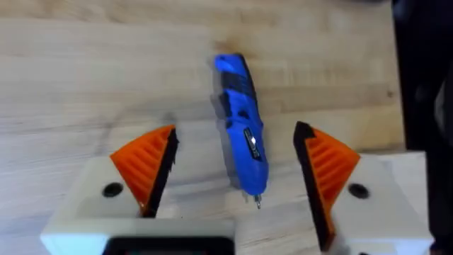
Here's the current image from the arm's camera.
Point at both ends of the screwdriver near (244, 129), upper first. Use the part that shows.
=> (230, 52) and (258, 208)
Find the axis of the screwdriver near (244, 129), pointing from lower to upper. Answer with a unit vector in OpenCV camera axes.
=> (-0.17, -0.99, 0.02)
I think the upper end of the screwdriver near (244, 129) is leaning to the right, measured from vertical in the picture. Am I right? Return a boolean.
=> False
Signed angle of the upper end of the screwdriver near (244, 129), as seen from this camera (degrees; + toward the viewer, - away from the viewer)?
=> 0
